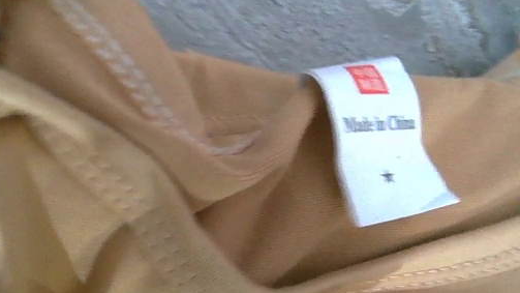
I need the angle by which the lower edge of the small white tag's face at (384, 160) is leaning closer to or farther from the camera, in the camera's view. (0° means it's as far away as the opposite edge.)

10° closer

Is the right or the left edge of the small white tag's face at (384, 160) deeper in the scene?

Right

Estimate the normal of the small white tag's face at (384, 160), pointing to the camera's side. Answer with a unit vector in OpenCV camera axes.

(0.39, -0.17, -0.90)

